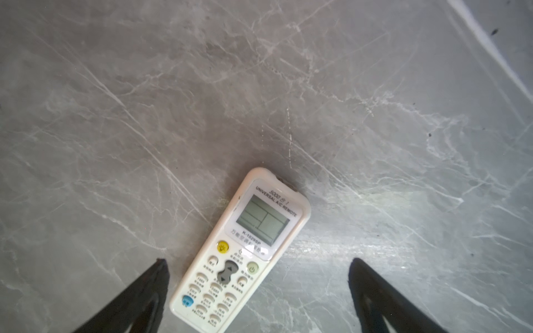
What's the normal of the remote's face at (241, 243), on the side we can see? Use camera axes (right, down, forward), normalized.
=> (-0.06, 0.20, -0.98)
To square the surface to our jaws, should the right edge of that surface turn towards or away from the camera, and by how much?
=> Turn it 6° away from the camera.
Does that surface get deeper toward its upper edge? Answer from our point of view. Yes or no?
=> No.
